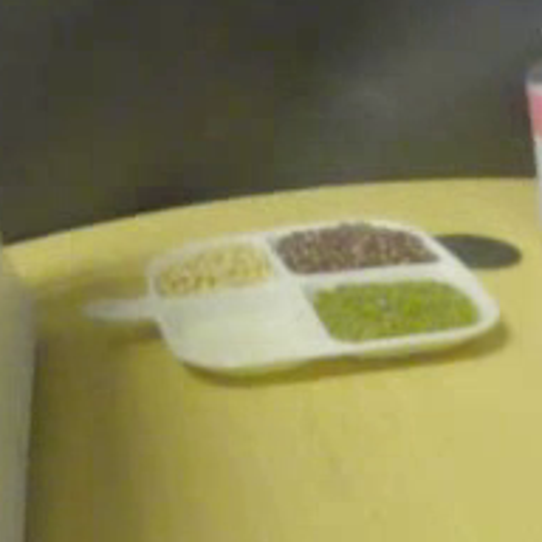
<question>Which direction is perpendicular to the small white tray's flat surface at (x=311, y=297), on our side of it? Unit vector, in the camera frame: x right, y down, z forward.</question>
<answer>[-0.16, -0.88, -0.46]</answer>
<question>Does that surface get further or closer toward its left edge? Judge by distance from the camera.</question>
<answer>further</answer>
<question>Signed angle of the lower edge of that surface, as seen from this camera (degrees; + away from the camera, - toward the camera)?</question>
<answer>-60</answer>
